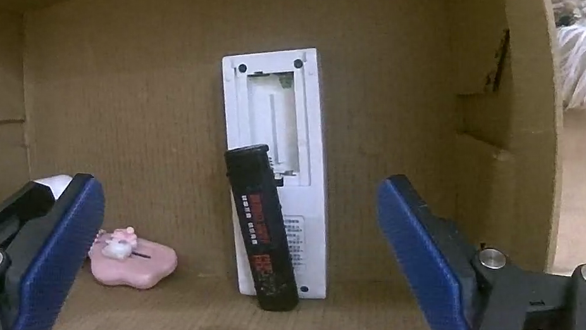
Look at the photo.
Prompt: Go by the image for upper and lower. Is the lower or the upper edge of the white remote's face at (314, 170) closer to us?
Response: the upper edge

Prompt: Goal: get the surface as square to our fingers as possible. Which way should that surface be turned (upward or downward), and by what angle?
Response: turn it 17° downward

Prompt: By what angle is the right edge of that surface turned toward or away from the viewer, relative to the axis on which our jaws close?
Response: 17° toward the viewer

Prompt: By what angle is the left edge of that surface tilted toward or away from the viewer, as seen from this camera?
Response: 7° away from the viewer

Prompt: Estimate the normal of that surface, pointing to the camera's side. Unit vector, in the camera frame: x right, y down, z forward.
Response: [-0.18, 0.18, -0.97]

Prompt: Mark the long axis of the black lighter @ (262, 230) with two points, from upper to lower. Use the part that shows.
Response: (244, 146) and (280, 313)

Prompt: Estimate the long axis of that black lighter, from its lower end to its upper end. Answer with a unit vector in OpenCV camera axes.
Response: [-0.20, -0.97, -0.16]

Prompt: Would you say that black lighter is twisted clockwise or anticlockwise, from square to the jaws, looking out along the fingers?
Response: anticlockwise

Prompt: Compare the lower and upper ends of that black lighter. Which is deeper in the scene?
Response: the lower end

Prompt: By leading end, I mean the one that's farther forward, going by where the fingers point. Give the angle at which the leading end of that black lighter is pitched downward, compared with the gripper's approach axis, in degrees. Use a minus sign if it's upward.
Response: -70

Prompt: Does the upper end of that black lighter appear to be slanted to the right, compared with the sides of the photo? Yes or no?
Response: no

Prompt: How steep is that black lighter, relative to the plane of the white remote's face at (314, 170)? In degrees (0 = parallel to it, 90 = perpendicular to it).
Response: 1°

